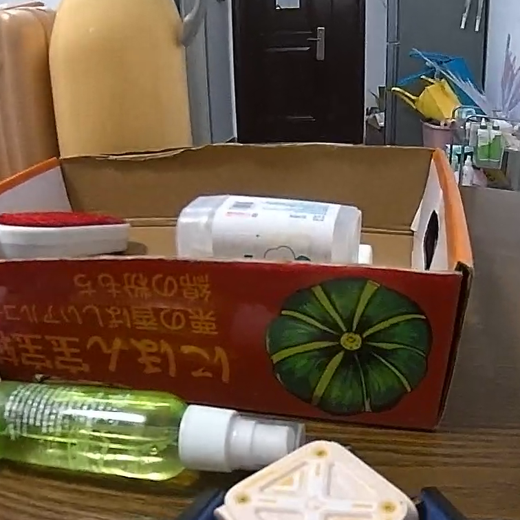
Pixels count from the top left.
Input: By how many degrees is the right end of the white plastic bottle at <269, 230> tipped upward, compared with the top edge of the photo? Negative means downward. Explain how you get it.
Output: Ends: right <361, 239>; left <176, 224>
Result: -5
